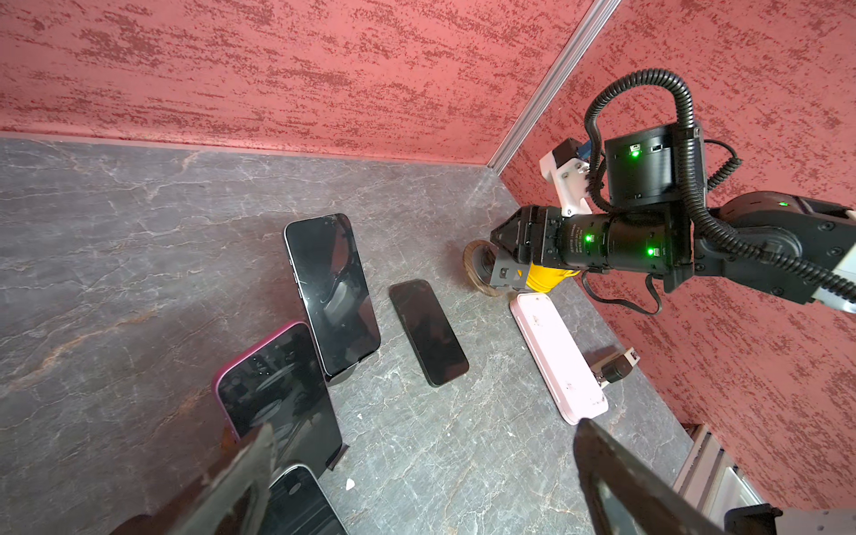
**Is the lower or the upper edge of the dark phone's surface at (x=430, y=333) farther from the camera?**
the upper edge

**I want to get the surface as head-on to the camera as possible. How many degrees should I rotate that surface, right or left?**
turn it left by 27°

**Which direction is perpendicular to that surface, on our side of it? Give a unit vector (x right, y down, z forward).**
(0.41, -0.57, -0.71)

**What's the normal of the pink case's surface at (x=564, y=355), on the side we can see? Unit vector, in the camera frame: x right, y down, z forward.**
(0.41, -0.59, -0.70)

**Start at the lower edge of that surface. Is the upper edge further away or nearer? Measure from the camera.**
further away

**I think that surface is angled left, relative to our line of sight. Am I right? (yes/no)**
no

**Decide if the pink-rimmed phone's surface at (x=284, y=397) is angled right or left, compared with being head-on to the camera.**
right

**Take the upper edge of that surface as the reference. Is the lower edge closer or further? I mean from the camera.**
further

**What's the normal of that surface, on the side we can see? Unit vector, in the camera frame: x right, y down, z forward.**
(0.85, 0.17, -0.50)

